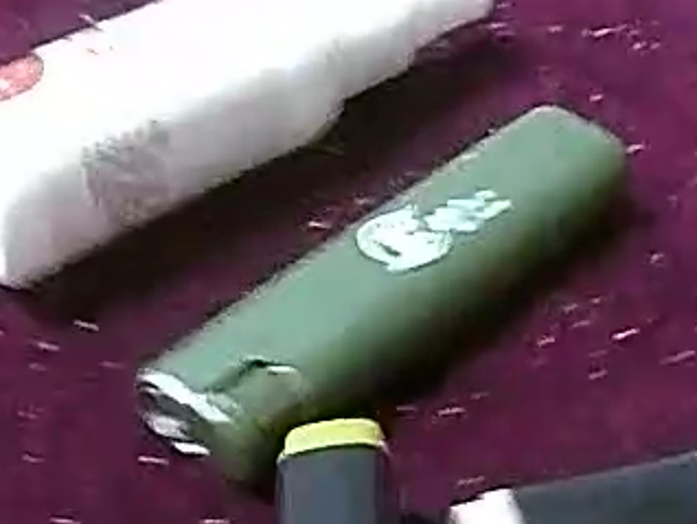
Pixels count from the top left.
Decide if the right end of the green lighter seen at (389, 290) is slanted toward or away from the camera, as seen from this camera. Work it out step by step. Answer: Ends: right (620, 142); left (160, 445)
Axis, left to right (right, down, forward): x=0.73, y=-0.47, z=0.50
Result: Away.
